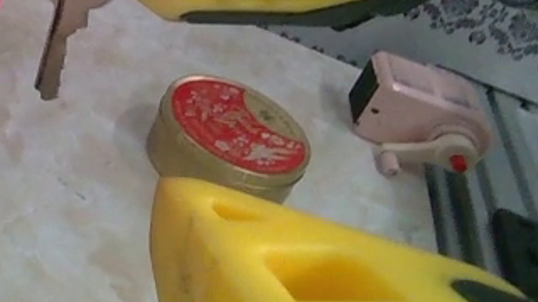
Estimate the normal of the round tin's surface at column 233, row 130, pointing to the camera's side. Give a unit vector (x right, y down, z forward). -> [0.37, -0.73, -0.57]
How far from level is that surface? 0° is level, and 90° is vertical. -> 2°
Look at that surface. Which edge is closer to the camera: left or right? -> the left edge
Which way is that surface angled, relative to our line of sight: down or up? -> up
